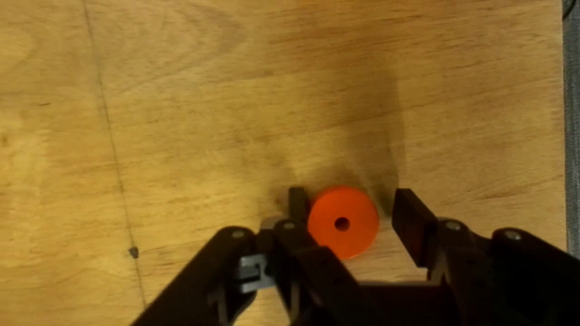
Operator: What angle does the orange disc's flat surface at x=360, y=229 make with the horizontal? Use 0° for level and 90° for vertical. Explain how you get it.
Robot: Normal (right, down, forward): [0.06, 0.11, -0.99]
Up: [0.05, 0.12, -0.99]
Result: 1 degree.
